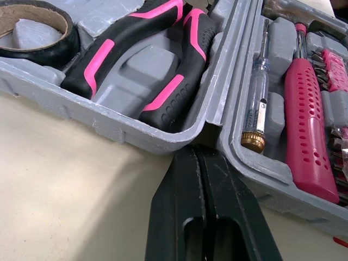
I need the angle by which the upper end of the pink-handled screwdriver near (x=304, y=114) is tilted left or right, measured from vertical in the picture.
left by 5 deg

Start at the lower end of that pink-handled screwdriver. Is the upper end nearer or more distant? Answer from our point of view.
more distant

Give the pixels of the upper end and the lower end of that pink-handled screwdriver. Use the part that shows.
(x=296, y=24) and (x=312, y=202)

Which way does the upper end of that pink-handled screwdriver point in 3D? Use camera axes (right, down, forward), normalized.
x=0.32, y=-0.72, z=0.62

